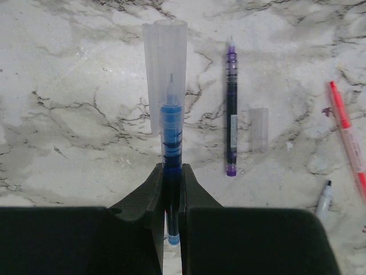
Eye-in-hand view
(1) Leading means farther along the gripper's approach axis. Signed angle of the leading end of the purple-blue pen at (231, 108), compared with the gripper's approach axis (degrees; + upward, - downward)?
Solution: 52
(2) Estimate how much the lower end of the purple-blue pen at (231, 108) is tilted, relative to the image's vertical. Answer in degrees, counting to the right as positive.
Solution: 0
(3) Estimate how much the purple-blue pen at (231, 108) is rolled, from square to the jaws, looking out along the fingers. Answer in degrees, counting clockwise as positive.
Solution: -3
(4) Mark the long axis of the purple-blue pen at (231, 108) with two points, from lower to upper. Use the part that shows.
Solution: (231, 176) and (231, 36)
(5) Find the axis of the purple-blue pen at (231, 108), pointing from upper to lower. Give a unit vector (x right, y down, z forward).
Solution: (0.04, 0.98, 0.20)
